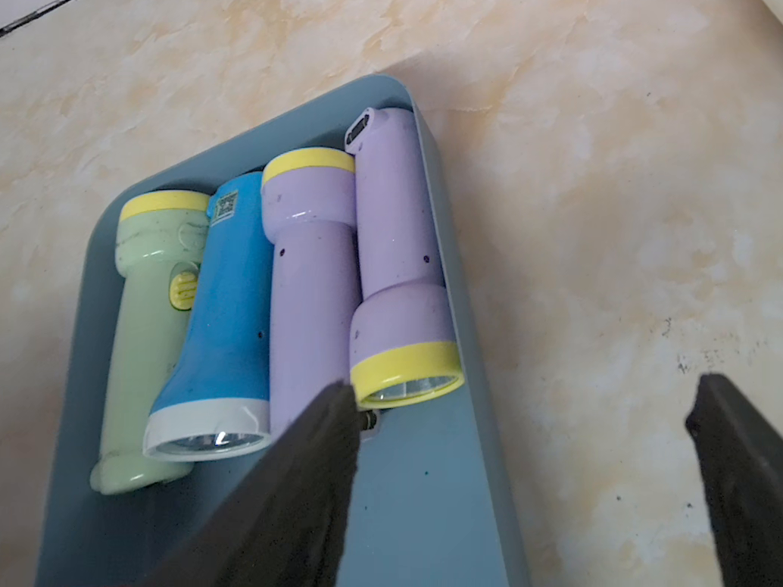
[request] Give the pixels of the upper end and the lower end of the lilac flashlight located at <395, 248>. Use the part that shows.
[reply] <383, 107> and <409, 404>
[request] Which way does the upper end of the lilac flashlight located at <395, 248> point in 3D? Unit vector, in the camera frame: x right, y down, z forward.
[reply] (-0.11, -0.92, 0.38)
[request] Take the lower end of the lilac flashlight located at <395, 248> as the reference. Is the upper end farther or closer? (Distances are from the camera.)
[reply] farther
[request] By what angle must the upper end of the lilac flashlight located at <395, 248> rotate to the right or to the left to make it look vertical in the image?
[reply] turn it to the right by 5°
